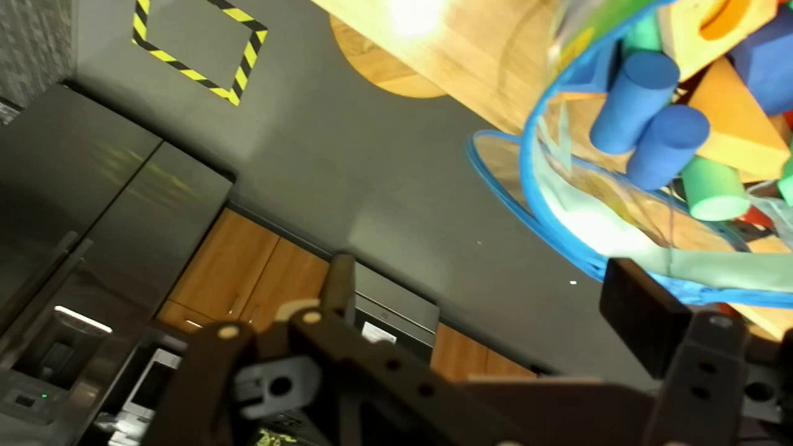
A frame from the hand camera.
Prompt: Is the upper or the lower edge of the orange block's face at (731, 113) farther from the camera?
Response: Upper.

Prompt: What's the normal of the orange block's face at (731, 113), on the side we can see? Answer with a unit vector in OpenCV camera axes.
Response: x=-0.24, y=-0.42, z=-0.87

